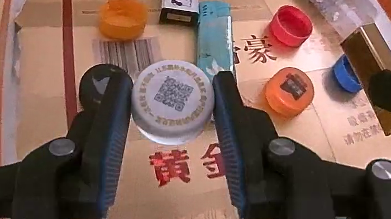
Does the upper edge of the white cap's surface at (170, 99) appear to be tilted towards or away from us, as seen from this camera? away
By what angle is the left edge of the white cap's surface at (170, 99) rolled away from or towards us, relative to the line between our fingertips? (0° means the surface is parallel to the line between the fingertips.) 5 deg towards
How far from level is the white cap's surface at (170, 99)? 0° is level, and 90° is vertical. 8 deg
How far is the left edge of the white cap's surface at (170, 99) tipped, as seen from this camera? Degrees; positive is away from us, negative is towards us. -6
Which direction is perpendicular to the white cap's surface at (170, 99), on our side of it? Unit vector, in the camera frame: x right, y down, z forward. x=0.16, y=-0.35, z=-0.92
